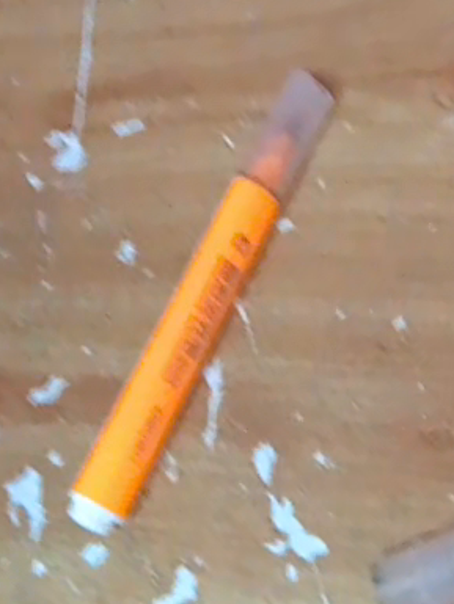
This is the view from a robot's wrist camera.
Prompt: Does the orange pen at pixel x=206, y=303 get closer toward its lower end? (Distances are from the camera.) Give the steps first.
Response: Ends: lower x=87, y=530; upper x=321, y=81
Axis, upper to lower (right, down, forward): [-0.46, 0.85, -0.25]
Result: Yes

